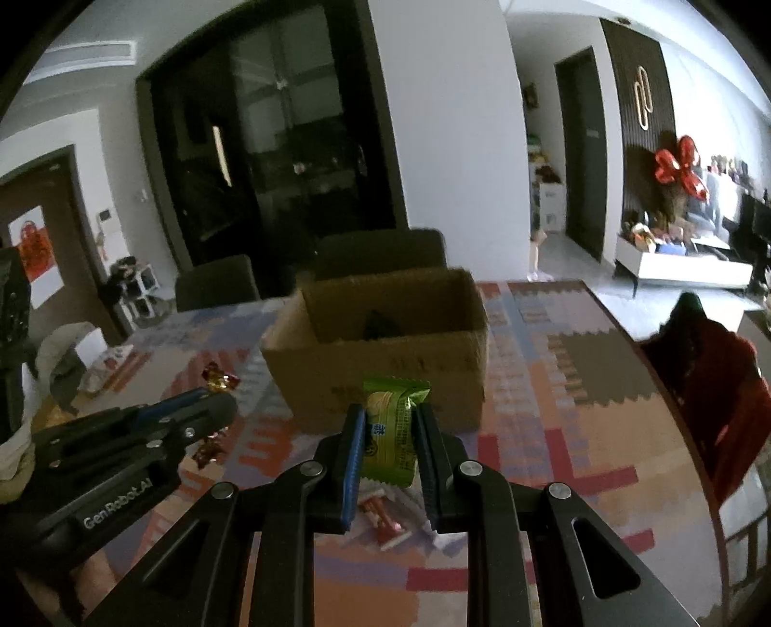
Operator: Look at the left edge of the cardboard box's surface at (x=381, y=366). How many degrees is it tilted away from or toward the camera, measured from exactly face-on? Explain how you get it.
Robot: Normal (right, down, forward): [-0.10, 0.55, -0.83]
Result: away by 9 degrees
